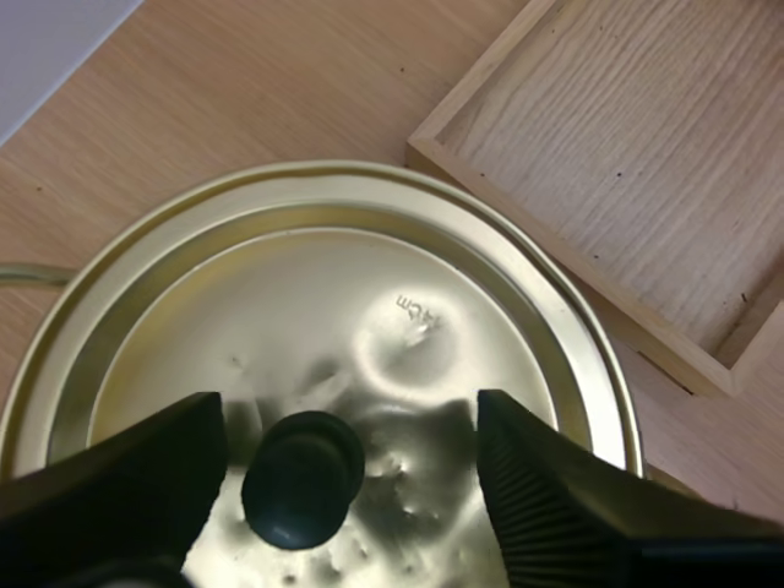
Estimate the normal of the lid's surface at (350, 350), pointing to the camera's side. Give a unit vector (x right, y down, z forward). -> (-0.03, -0.19, -0.98)
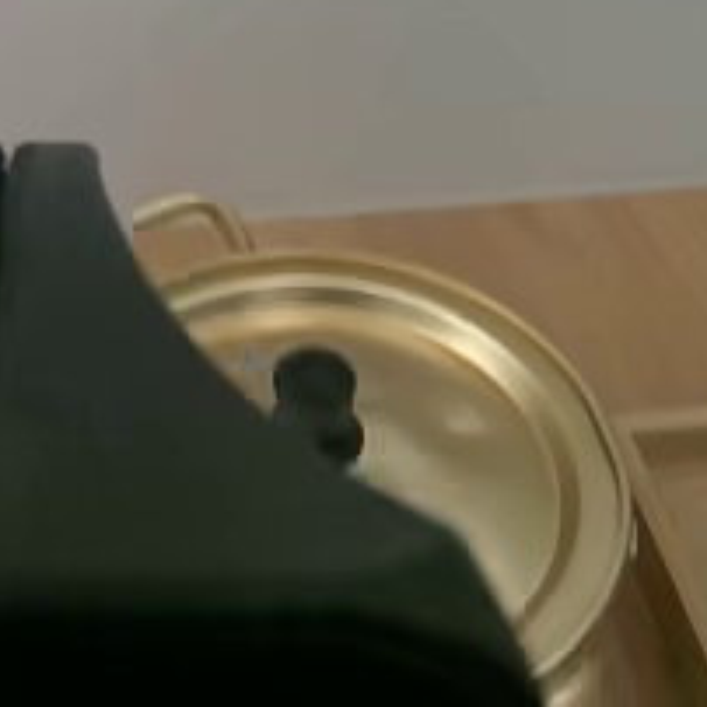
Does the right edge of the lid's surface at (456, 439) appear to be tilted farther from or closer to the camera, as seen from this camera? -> Farther from the camera
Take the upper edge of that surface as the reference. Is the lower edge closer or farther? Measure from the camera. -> Closer
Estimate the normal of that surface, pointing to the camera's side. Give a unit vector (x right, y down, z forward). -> (0.12, -0.77, -0.63)
